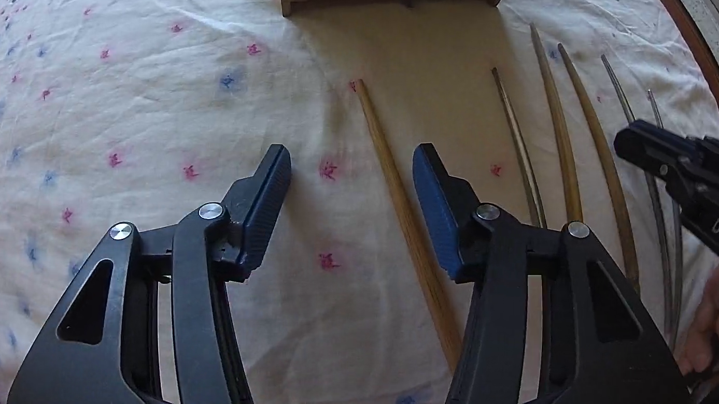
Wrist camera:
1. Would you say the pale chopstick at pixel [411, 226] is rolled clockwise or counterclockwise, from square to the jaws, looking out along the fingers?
Counterclockwise.
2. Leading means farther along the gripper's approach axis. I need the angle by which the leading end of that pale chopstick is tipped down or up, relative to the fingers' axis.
44 deg up.
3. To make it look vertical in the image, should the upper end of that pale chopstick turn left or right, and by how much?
Turn it 20 deg right.
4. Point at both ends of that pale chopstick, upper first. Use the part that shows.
[357, 79] and [463, 368]
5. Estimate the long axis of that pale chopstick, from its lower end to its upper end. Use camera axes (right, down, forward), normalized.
(-0.31, -0.95, 0.10)
